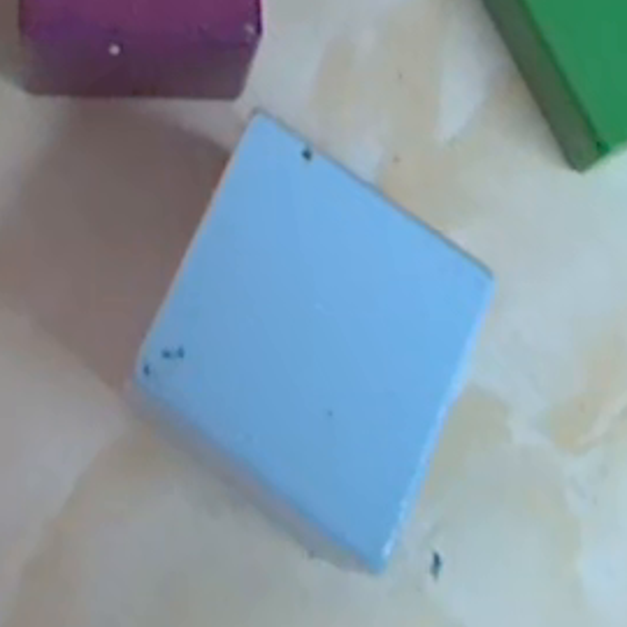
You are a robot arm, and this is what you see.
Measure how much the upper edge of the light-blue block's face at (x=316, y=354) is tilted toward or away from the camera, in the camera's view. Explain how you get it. Normal (right, down, forward): [0.11, -0.09, -0.99]
Result: 4 degrees away.
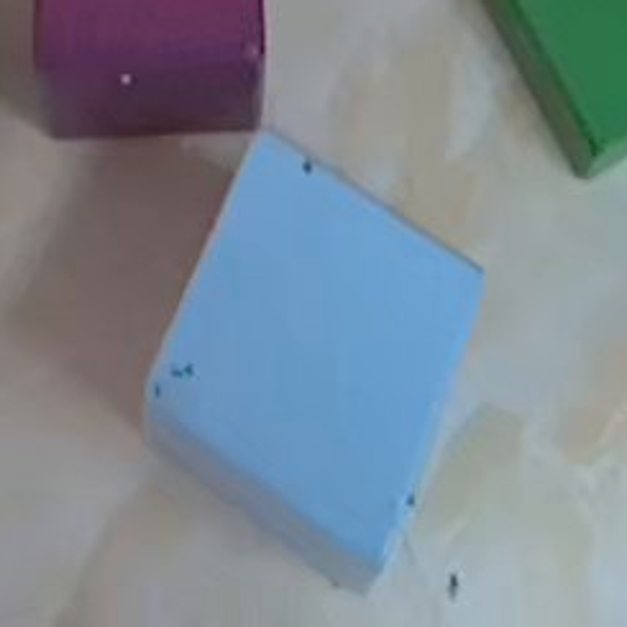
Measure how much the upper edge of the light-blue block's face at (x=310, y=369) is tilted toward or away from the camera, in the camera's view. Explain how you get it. Normal (right, down, forward): [0.03, -0.16, -0.99]
Result: 8 degrees away.
